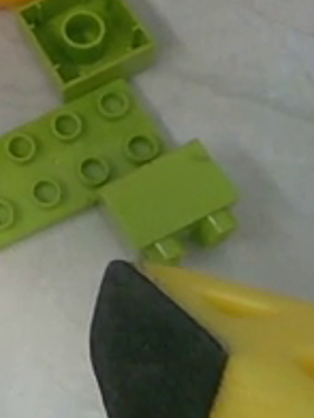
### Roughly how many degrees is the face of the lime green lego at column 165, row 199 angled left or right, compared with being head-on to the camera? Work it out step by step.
Normal (right, down, forward): x=0.07, y=-0.19, z=-0.98
Result: Right by 4 deg

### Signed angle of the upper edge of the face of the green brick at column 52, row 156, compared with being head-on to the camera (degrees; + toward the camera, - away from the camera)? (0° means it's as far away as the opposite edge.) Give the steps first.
Normal (right, down, forward): x=0.04, y=-0.20, z=-0.98
Result: -15

